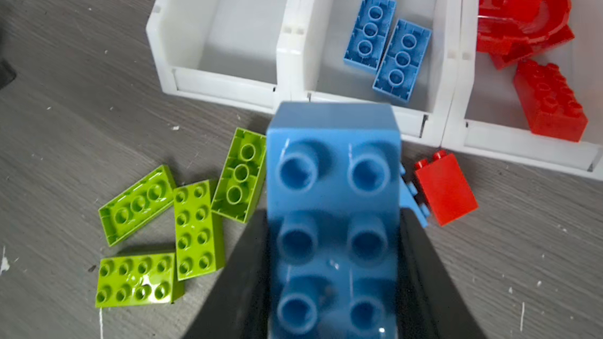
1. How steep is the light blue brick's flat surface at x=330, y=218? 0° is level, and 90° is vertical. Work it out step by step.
Normal (right, down, forward): (-0.07, 0.41, -0.91)
Up: (-0.20, -0.01, -0.98)
Result: 26 degrees
